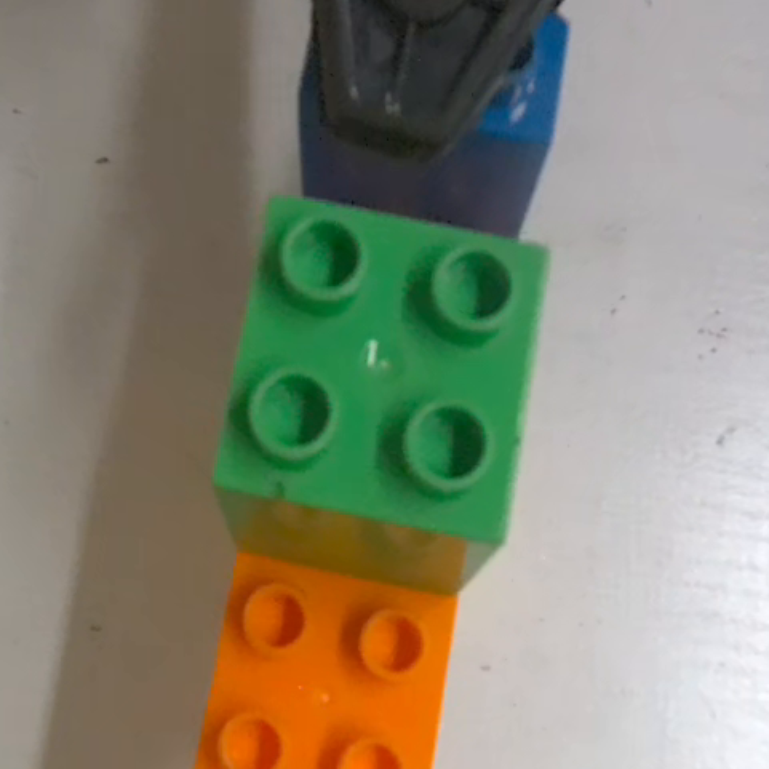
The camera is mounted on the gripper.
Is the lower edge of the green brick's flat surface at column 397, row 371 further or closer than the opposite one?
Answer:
Closer
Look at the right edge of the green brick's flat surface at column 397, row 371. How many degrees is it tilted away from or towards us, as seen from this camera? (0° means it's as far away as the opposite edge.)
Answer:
1 degree towards us
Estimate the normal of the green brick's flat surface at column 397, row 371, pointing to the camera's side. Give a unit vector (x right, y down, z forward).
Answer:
x=-0.02, y=-0.23, z=-0.97
